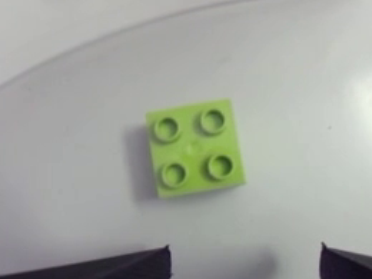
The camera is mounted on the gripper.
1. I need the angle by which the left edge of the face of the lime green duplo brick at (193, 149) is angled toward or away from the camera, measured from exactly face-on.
away by 3°
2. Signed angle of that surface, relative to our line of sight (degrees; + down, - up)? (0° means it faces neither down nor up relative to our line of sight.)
-2
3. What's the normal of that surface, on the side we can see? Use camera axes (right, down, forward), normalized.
(-0.07, -0.06, -1.00)
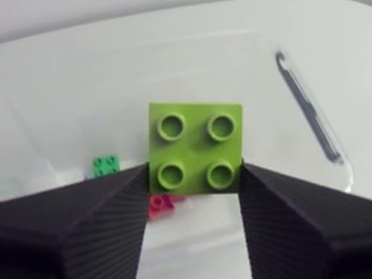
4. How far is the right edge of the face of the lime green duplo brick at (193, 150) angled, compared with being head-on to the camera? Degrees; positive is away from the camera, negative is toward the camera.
2
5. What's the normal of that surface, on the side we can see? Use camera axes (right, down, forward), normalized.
(0.01, 0.12, -0.99)
